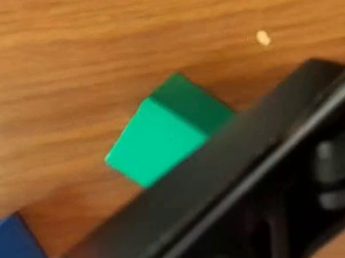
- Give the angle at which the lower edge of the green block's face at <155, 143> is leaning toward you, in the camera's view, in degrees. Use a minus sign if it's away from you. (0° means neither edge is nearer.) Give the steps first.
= Normal (right, down, forward): x=-0.51, y=0.27, z=-0.82
Result: -19
